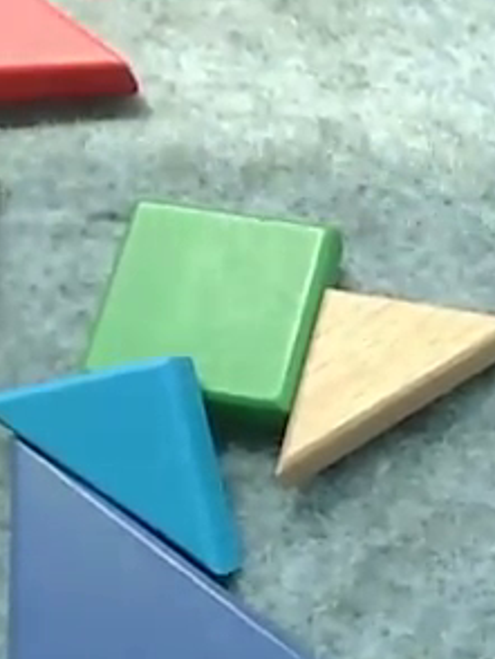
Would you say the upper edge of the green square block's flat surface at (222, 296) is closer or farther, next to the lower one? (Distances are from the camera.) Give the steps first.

Normal (right, down, forward): x=-0.29, y=-0.46, z=-0.84
Result: farther

